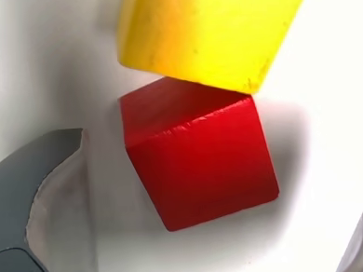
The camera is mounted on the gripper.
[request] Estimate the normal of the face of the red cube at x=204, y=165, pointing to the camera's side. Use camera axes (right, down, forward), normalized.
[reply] [0.16, 0.46, -0.87]
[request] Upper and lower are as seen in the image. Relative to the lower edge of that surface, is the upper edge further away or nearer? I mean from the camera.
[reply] Nearer.
